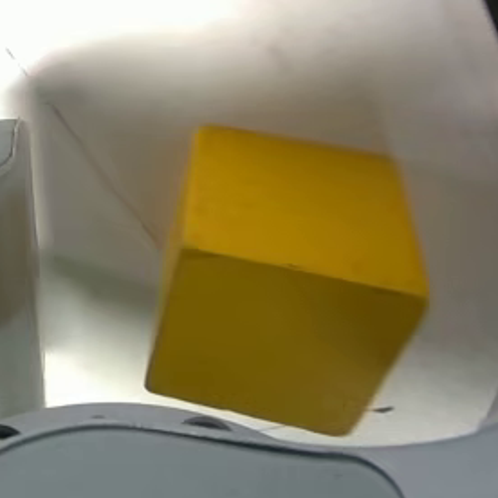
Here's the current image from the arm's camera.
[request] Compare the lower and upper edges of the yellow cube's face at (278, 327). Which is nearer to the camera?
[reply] the upper edge
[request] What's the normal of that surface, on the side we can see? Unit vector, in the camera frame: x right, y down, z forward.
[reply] [-0.02, 0.63, -0.78]
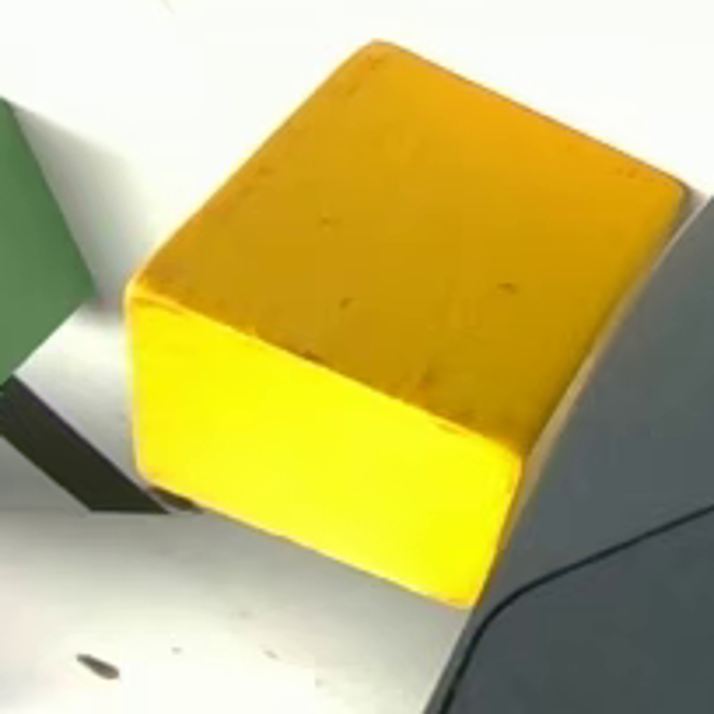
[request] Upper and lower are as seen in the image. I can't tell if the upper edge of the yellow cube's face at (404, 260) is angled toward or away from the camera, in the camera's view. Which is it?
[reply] away from the camera
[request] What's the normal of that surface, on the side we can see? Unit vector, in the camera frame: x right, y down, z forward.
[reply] [0.04, -0.51, -0.86]
